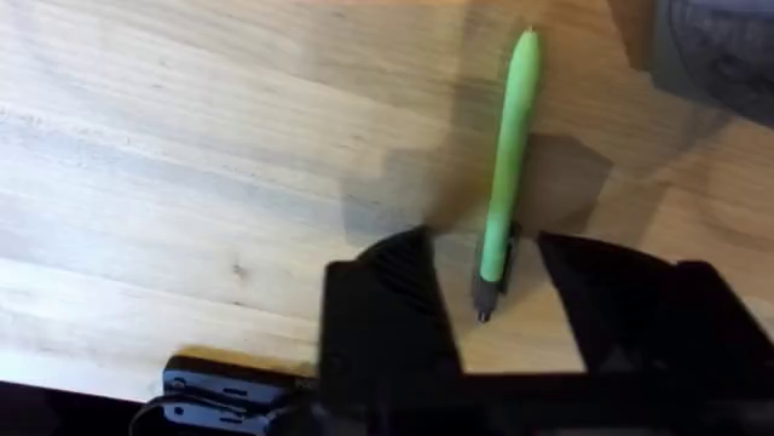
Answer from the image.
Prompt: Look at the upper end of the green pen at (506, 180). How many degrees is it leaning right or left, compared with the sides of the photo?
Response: right by 9°

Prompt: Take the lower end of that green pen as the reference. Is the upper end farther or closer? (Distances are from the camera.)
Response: closer

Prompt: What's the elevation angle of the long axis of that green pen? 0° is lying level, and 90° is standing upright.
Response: 0°

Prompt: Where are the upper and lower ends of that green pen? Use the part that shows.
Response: (531, 28) and (483, 320)

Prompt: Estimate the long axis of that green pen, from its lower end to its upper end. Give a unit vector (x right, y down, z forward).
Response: (-0.02, -0.81, -0.58)

